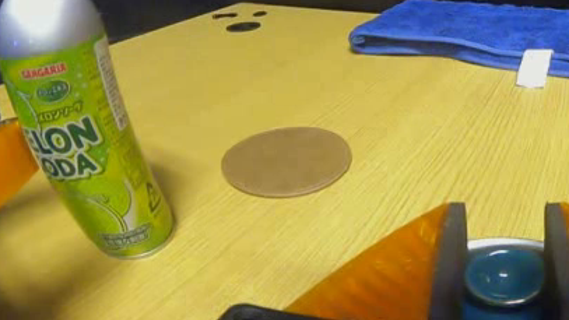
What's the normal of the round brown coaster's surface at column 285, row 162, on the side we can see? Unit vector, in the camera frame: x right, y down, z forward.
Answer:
(-0.15, -0.82, -0.55)
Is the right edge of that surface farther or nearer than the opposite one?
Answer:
Nearer.
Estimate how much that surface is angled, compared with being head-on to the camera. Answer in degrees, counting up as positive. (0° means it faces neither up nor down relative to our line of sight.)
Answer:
56
